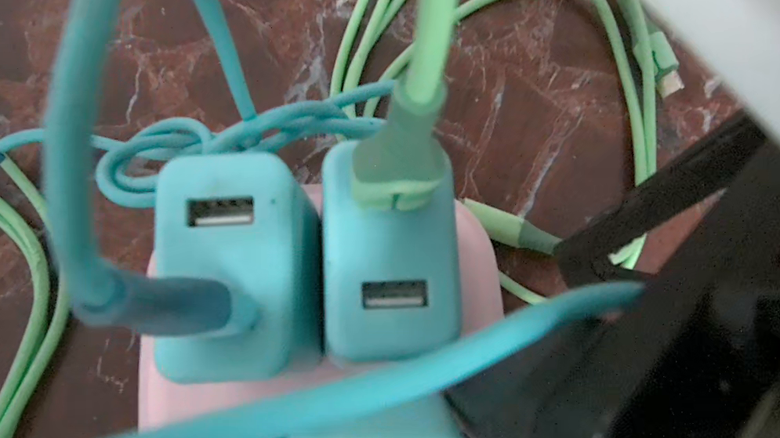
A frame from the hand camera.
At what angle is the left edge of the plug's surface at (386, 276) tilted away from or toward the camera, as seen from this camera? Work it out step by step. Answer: Normal (right, down, forward): [0.09, -0.21, -0.97]
Result: toward by 5°
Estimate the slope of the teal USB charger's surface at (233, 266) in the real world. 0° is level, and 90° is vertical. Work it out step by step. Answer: Normal (right, down, forward): [0.02, -0.23, -0.97]
Up: [0.06, -0.24, -0.97]
Result: 2°
